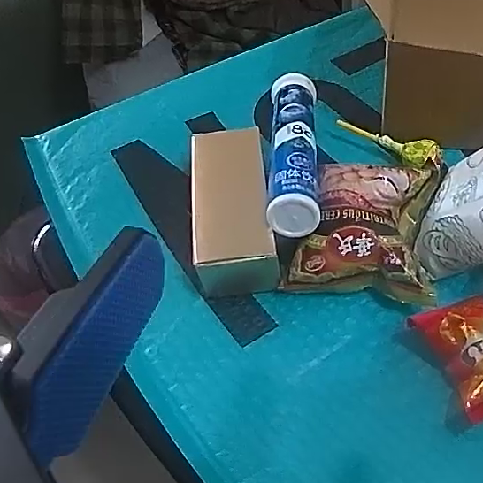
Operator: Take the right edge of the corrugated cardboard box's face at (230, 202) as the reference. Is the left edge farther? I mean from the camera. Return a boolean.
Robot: true
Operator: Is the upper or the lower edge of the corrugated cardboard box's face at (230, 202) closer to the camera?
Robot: lower
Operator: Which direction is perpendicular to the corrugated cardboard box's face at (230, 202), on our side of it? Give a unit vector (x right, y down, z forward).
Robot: (-0.13, -0.57, -0.81)
